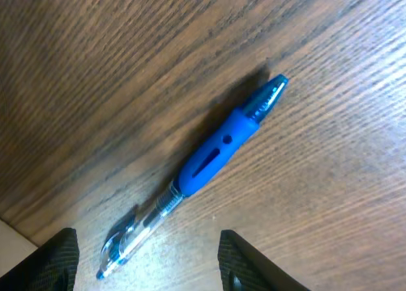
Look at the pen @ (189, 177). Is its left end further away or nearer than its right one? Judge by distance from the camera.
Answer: further away
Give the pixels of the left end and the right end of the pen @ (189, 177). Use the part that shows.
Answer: (92, 273) and (287, 78)
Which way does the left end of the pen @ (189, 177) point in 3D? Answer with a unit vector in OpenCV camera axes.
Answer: (-0.62, 0.67, 0.42)
